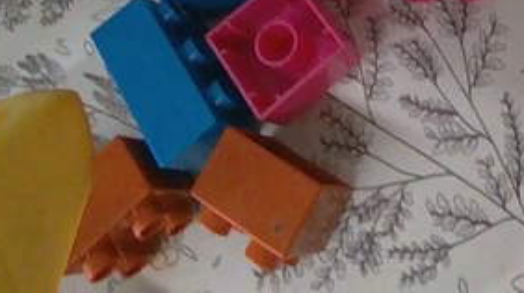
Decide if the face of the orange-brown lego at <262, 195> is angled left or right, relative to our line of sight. left
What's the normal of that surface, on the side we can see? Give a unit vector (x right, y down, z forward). (-0.35, -0.12, -0.93)
